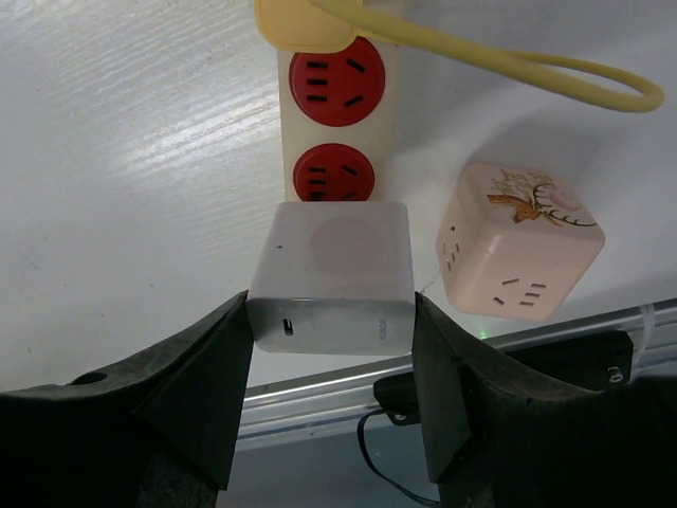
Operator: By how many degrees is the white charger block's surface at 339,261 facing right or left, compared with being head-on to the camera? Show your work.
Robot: Normal (right, down, forward): x=-0.05, y=-0.78, z=-0.62
Result: 4 degrees left
